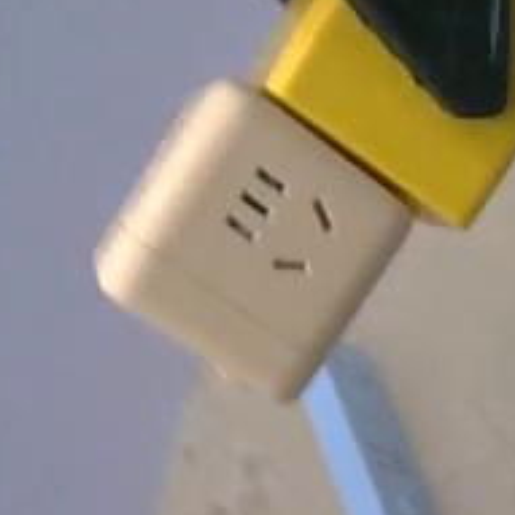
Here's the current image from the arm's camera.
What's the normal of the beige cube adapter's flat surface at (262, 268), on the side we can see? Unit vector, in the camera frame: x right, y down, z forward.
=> (0.19, 0.14, -0.97)
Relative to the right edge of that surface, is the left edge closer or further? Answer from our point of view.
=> closer
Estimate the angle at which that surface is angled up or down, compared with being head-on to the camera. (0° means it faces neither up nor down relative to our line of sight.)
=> 9 degrees down
